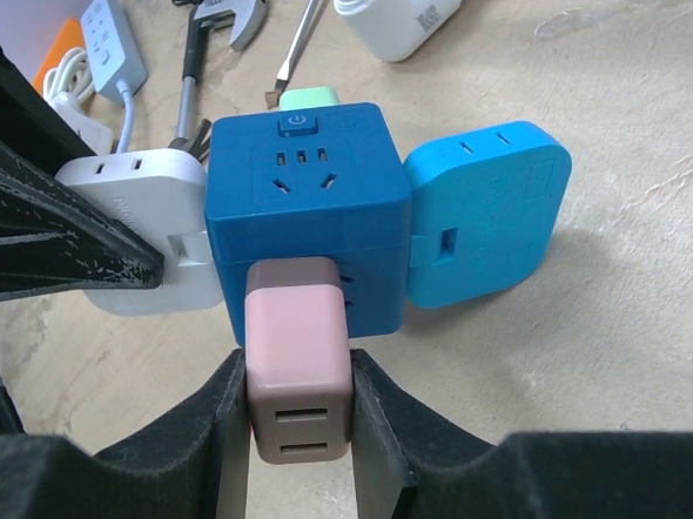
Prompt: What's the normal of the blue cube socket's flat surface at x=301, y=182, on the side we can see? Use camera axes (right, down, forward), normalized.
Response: x=-0.04, y=-0.71, z=-0.70

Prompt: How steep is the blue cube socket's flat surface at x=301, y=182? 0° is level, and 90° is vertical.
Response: 36 degrees

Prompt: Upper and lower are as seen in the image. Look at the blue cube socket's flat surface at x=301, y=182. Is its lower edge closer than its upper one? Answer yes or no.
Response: Yes

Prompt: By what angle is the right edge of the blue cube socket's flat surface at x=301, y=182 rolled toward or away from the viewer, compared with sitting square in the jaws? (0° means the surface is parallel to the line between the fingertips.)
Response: 5 degrees toward the viewer

